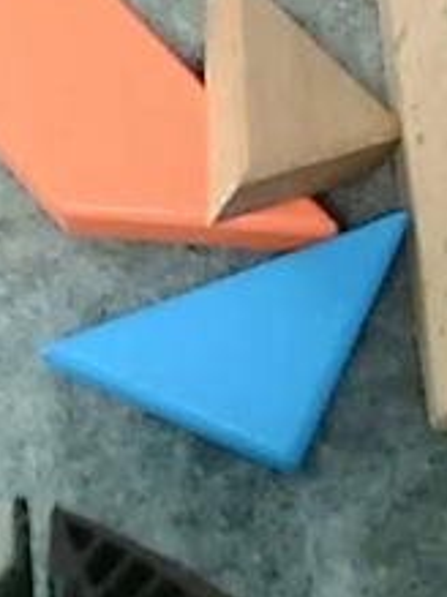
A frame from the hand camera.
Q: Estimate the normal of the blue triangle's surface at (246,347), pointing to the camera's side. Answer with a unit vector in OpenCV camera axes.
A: [-0.03, -0.30, -0.95]
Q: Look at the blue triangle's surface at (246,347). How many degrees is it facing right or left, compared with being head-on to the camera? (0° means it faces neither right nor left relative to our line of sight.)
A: left by 1 degree
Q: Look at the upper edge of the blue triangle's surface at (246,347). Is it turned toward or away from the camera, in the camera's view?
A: away from the camera
